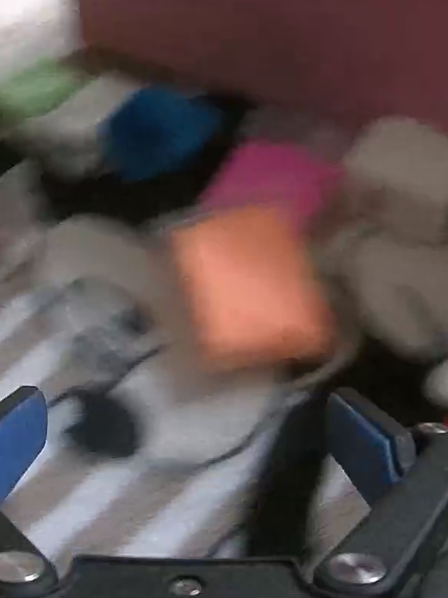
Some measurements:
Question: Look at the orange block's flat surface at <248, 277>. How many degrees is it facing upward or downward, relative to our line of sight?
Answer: upward by 37°

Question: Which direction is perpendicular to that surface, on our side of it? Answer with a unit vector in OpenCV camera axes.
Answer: [0.03, -0.58, -0.82]

